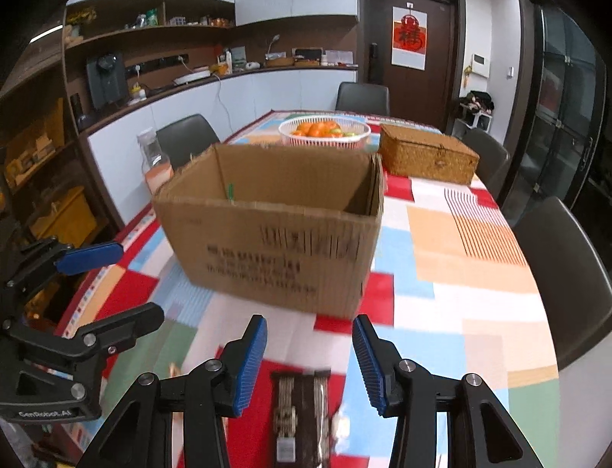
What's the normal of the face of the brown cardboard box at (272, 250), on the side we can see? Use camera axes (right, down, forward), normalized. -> x=-0.26, y=0.65, z=-0.72
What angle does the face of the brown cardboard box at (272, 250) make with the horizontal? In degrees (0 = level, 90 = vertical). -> 90 deg
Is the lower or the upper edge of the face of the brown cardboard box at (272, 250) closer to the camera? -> upper
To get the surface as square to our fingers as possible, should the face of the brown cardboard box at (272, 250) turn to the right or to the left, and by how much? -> turn it 17 deg right
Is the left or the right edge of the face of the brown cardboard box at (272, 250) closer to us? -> right
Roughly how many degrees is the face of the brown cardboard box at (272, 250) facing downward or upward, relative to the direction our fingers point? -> 33 deg down
